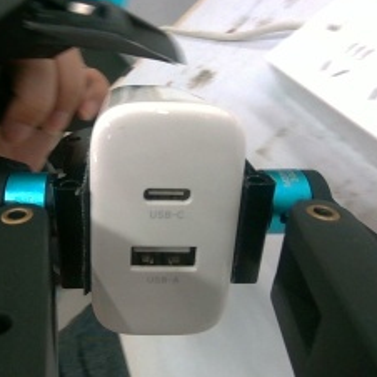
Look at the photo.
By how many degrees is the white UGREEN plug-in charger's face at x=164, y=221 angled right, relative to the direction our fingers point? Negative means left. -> 0
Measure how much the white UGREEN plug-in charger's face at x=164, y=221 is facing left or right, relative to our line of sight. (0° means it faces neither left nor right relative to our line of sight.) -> 7° right
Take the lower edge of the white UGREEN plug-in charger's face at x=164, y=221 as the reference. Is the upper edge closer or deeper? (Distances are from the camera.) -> Closer
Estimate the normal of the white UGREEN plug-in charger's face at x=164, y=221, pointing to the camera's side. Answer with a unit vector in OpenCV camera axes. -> (0.18, 0.31, -0.93)
